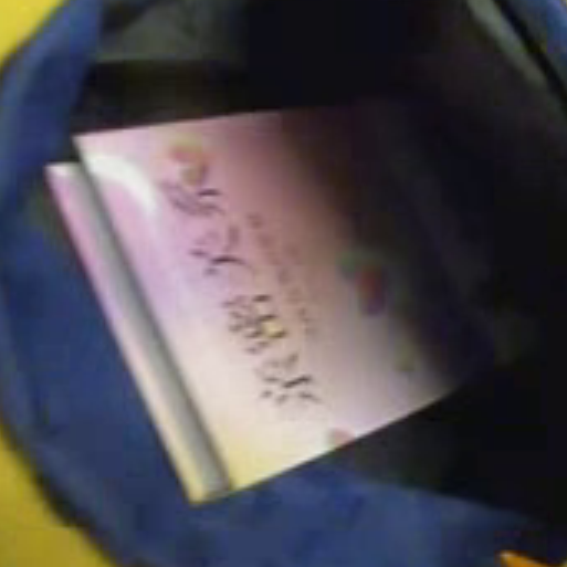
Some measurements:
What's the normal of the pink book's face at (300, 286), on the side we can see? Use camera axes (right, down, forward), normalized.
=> (0.54, -0.30, -0.79)
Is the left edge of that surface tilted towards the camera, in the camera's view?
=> yes
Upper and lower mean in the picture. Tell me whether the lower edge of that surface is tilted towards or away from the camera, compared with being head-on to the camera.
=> towards
